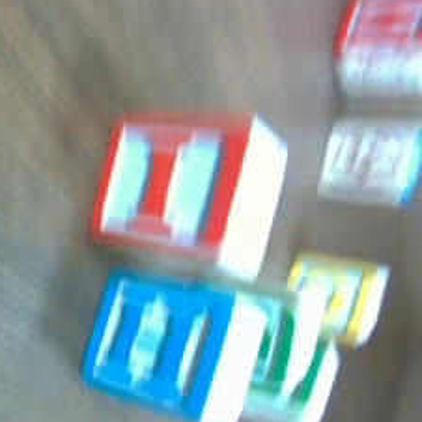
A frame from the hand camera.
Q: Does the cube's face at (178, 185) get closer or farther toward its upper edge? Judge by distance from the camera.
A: Farther.
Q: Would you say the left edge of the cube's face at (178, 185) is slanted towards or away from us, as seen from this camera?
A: Away.
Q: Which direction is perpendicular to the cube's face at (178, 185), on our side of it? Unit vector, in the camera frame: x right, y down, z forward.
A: [-0.28, -0.18, -0.94]
